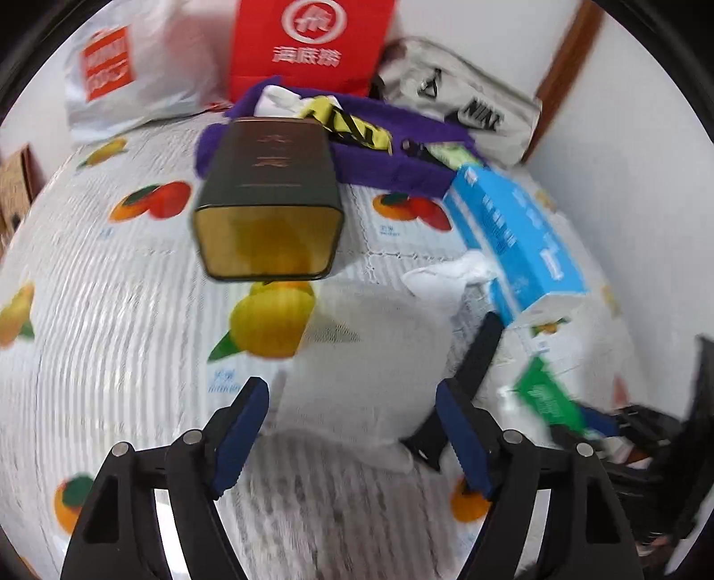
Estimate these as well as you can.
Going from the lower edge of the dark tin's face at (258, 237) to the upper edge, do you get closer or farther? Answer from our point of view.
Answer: Closer
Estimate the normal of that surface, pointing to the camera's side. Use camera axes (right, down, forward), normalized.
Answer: x=0.18, y=0.84, z=-0.52
